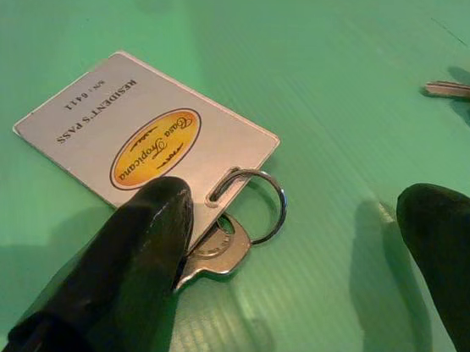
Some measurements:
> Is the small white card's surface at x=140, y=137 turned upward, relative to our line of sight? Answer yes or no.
Yes.
